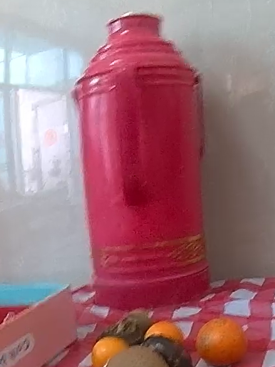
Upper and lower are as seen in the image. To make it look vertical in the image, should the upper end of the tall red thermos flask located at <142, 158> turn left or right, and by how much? turn it right by 3°
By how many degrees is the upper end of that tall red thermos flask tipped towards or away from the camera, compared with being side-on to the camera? 0°
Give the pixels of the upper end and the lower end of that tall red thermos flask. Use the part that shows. <137, 13> and <154, 306>
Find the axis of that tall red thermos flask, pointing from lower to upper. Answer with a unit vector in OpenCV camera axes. x=-0.09, y=-0.99, z=-0.06
